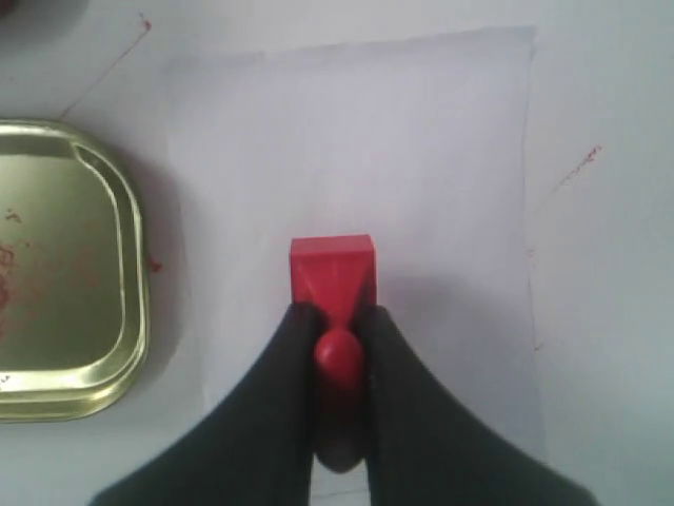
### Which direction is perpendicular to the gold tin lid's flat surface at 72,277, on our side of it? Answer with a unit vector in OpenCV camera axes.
(0.11, 0.21, -0.97)

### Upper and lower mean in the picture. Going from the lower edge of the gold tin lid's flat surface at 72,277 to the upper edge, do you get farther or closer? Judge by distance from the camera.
closer

